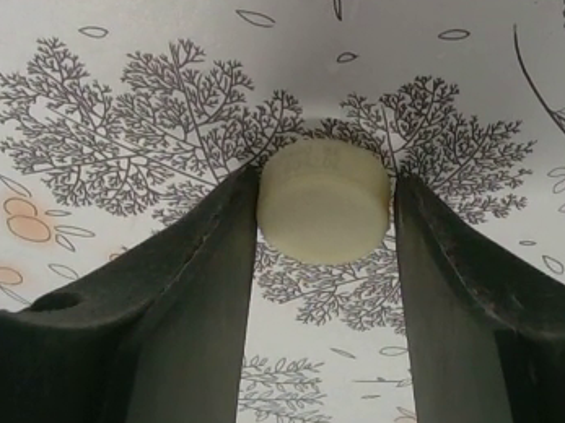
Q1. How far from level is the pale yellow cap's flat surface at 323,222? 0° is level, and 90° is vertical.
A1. 4°.

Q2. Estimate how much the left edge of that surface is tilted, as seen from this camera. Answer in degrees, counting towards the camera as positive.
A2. -3

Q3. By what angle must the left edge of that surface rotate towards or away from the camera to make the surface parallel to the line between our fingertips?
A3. Turn it towards the camera by 1°.

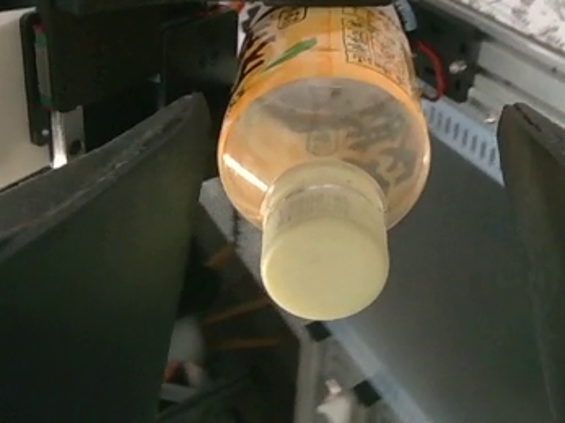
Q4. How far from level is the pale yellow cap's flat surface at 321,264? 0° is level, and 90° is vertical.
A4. 57°.

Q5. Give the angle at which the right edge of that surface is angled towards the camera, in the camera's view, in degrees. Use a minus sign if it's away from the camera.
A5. 0

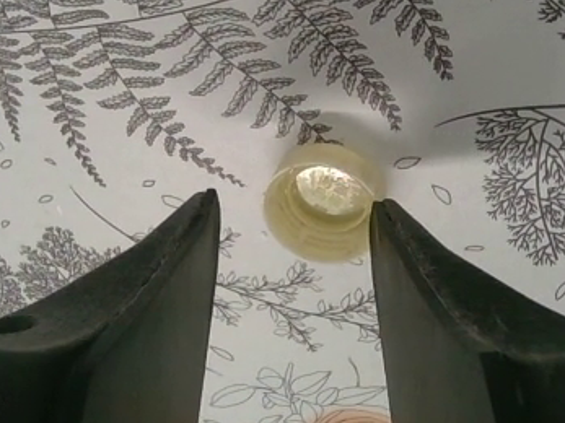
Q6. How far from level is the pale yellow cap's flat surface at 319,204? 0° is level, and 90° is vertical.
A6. 8°.

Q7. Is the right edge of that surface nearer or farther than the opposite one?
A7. Nearer.

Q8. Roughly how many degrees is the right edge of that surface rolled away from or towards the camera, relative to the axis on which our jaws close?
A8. Towards the camera by 17°.

